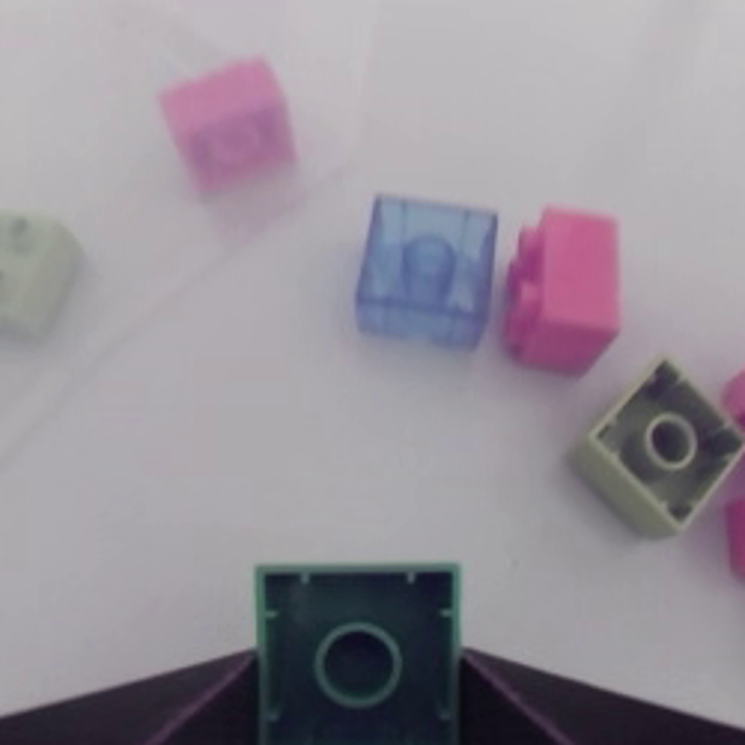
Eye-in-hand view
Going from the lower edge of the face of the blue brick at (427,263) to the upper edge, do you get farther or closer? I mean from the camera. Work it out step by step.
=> Normal (right, down, forward): [0.02, -0.31, -0.95]
Result: farther
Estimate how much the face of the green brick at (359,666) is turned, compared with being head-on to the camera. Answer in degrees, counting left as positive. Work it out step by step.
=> Normal (right, down, forward): [0.00, -0.31, -0.95]
Result: 1
